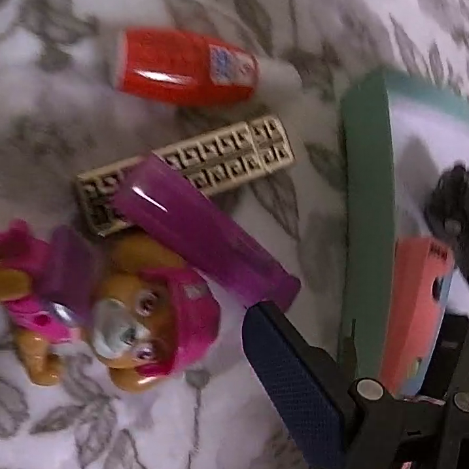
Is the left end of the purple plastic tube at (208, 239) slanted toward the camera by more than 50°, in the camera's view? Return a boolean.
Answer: False
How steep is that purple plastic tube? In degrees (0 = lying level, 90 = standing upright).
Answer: 14°
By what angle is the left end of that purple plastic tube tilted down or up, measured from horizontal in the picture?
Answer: 39° up
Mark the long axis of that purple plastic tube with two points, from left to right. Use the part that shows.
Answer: (123, 173) and (290, 307)
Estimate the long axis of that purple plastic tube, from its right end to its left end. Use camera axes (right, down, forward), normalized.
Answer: [-0.63, -0.53, -0.57]
